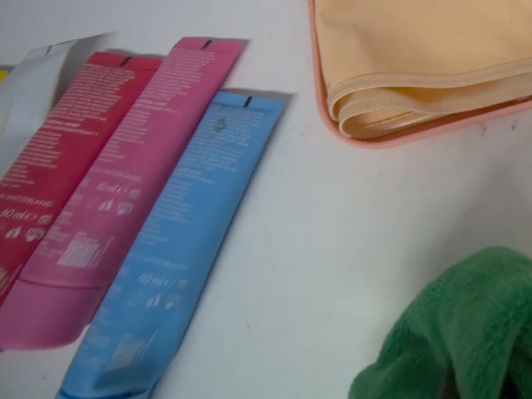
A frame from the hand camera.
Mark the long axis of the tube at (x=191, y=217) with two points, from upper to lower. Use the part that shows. (x=251, y=90) and (x=105, y=398)
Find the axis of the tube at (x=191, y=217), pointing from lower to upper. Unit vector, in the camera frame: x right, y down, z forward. x=0.29, y=-0.95, z=0.09
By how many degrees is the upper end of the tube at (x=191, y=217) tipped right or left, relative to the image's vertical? right by 25 degrees
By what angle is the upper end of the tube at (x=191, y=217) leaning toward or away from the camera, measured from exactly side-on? away from the camera by 1 degree
